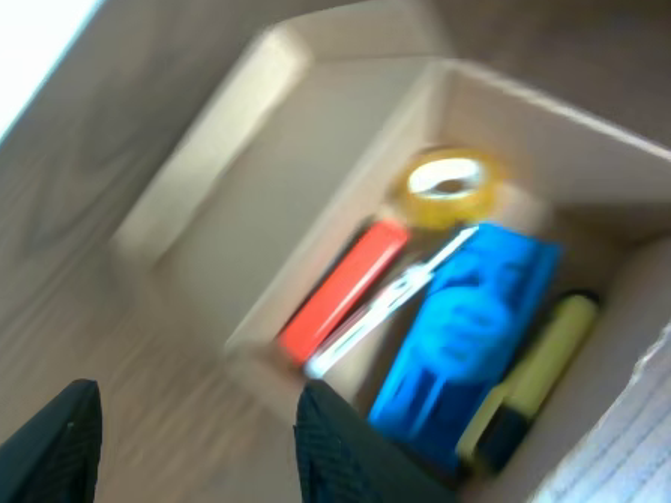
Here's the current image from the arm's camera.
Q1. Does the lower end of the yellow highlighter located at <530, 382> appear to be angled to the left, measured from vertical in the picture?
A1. yep

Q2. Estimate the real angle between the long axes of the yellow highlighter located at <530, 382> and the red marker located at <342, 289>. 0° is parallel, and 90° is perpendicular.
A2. 21°

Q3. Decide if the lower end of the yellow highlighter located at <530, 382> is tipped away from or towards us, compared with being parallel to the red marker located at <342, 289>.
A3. towards us

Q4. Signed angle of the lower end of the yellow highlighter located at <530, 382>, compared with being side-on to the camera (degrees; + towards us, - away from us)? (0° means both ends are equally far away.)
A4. 21

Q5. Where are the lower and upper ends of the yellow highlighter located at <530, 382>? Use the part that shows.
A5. <470, 466> and <591, 294>

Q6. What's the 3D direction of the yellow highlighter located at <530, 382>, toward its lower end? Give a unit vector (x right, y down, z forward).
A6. x=-0.60, y=0.73, z=-0.34

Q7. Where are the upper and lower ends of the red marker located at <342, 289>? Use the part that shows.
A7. <400, 224> and <287, 352>

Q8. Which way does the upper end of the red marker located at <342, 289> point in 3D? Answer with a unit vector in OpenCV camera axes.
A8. x=0.64, y=-0.77, z=-0.02

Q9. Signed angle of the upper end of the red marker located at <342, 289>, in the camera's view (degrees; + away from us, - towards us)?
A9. -4

